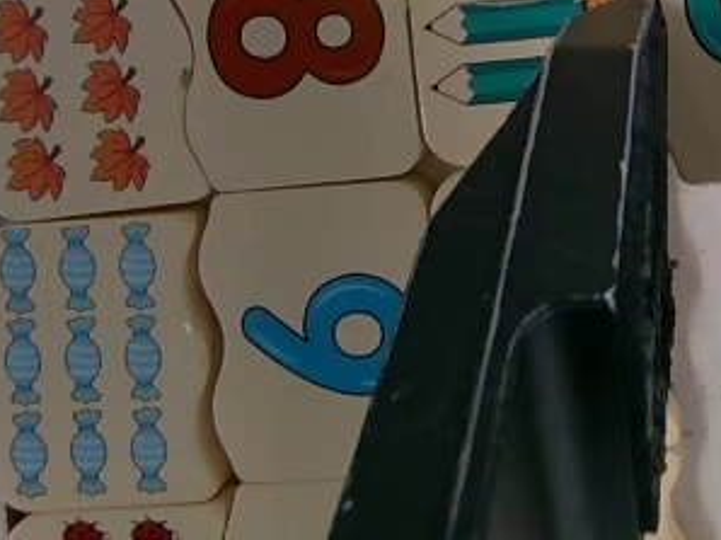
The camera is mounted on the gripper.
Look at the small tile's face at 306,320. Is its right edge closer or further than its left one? Closer
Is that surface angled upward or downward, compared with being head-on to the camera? Down
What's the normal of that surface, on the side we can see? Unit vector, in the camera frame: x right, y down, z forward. (-0.34, 0.33, -0.88)
